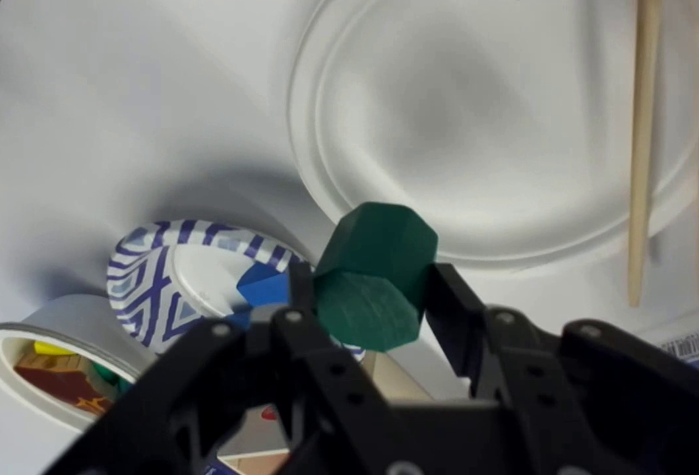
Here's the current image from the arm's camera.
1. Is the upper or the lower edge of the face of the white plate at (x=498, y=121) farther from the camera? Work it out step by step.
Normal (right, down, forward): [-0.15, 0.65, -0.75]
Result: Lower.
